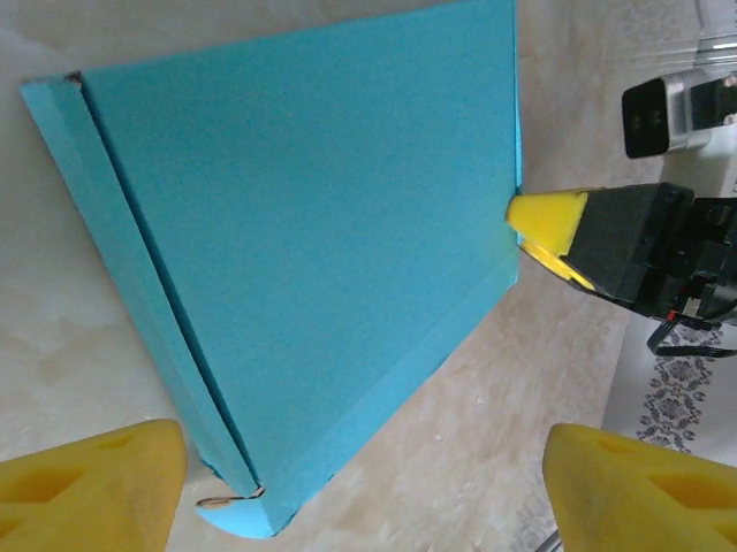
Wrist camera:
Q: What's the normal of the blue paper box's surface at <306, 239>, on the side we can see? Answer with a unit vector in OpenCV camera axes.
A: x=0.74, y=0.16, z=-0.66
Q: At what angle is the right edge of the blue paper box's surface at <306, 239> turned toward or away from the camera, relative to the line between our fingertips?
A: 47° away from the camera
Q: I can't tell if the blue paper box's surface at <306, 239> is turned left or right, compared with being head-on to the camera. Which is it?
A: Right
